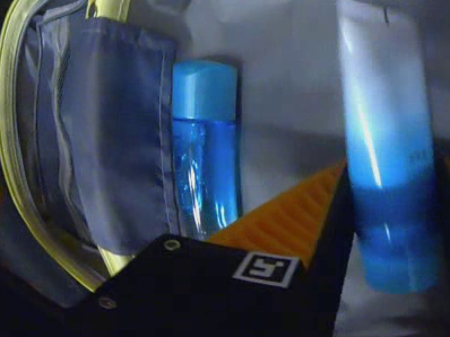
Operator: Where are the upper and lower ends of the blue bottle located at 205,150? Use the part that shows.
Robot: 206,60 and 215,238
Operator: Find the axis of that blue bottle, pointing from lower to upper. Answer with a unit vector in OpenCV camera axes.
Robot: (0.00, -0.97, -0.26)
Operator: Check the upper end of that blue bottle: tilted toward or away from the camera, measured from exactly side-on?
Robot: toward the camera
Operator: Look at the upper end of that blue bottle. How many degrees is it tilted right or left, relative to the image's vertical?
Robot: left by 3°
